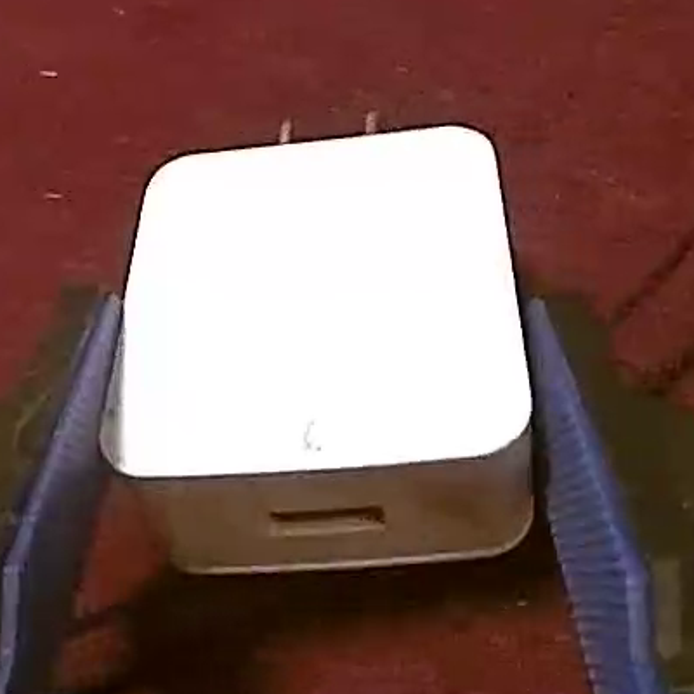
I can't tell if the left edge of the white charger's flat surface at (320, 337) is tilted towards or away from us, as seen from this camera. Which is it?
Away
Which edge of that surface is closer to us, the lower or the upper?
Lower
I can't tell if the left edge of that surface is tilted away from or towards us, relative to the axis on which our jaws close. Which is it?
Away
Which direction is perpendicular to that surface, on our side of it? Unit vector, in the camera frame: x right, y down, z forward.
[-0.13, -0.52, -0.85]
